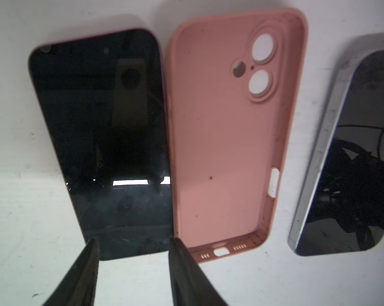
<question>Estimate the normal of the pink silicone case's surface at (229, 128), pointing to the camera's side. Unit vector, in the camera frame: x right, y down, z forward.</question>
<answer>x=0.30, y=0.36, z=-0.88</answer>
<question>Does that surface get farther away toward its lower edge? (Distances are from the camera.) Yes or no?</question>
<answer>Yes</answer>
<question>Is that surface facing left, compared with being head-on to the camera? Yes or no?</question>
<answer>No</answer>
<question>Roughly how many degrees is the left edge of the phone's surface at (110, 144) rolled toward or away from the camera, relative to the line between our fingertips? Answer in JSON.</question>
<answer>{"direction": "toward", "degrees": 1}</answer>
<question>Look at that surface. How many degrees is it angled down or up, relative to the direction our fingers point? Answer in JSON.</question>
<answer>{"direction": "up", "degrees": 6}</answer>
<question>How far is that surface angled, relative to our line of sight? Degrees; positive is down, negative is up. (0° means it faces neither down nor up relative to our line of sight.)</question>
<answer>19</answer>
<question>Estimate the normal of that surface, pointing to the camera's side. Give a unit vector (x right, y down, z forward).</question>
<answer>x=0.31, y=0.36, z=-0.88</answer>
